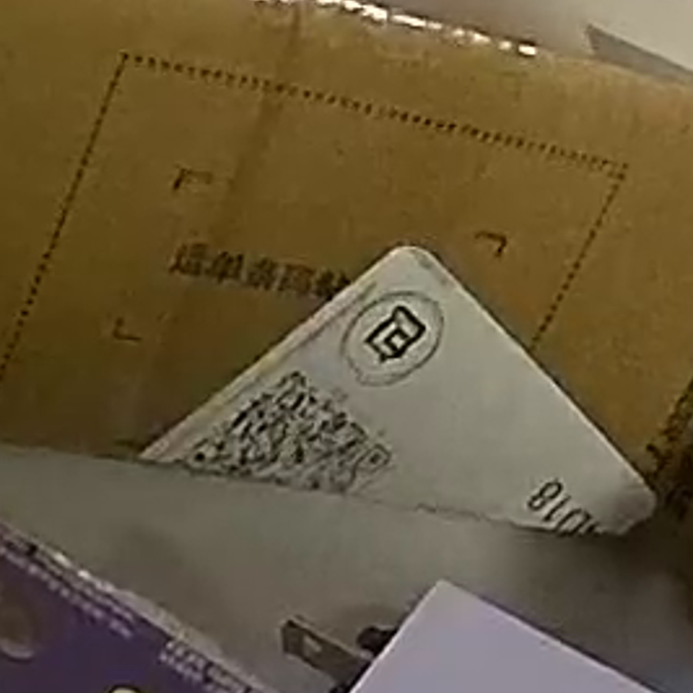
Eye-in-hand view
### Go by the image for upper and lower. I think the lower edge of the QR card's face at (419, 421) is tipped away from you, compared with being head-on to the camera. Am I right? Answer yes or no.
yes

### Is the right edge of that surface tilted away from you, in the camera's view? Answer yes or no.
yes

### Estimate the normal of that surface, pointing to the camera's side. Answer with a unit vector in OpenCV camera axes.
x=0.27, y=0.62, z=-0.74

